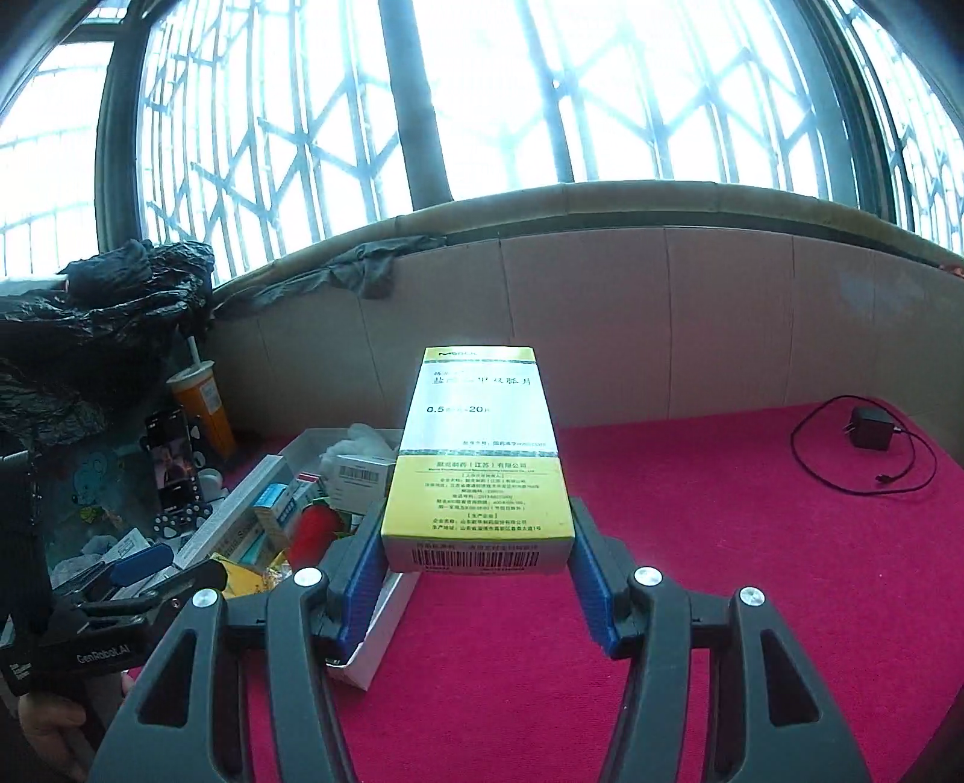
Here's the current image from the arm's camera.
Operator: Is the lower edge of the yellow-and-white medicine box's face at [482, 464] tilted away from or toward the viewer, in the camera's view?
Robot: Toward the viewer.
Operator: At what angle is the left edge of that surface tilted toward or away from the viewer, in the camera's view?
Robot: Toward the viewer by 3 degrees.
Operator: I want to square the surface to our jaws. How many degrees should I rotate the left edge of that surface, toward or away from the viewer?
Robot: Turn it away from the viewer by 2 degrees.
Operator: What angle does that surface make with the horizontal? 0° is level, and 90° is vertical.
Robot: 17 degrees.
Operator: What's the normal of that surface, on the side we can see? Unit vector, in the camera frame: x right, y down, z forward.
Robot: (0.04, -0.82, -0.57)
